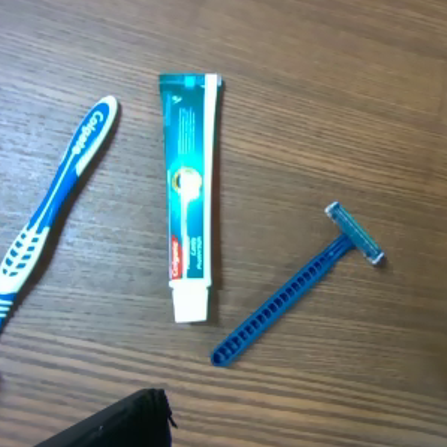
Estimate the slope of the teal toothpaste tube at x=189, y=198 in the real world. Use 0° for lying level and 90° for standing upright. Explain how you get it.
Ends: lower x=191, y=321; upper x=188, y=70
Axis, upper to lower (right, down, forward): x=0.02, y=0.97, z=-0.24
Up: x=-0.07, y=-0.15, z=-0.99
Result: 5 deg

